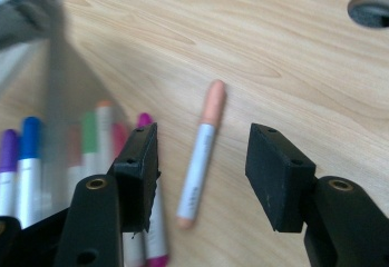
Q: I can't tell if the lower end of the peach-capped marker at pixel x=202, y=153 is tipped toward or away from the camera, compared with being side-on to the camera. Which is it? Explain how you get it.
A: Ends: lower x=183, y=228; upper x=220, y=80
Axis, upper to lower (right, down, forward): (-0.24, 0.90, -0.37)
Result: Toward
